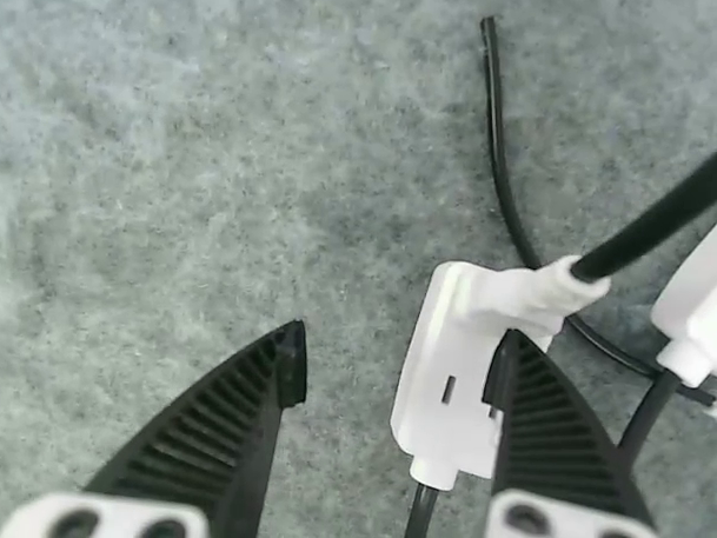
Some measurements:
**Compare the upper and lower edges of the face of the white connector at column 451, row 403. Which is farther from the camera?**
the lower edge

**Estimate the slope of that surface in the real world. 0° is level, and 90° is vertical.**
1 deg

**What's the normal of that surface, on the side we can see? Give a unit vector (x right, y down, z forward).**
x=0.00, y=0.13, z=-0.99

